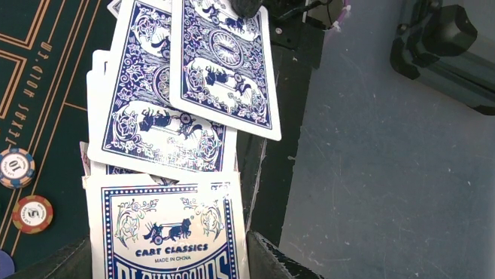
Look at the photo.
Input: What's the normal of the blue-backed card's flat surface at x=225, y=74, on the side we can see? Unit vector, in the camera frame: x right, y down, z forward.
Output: [0.52, -0.35, -0.78]
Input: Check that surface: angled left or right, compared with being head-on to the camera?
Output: right
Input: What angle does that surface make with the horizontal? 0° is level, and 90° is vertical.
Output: 11°
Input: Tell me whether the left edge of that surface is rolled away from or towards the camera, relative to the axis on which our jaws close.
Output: towards
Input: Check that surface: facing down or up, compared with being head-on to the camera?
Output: up
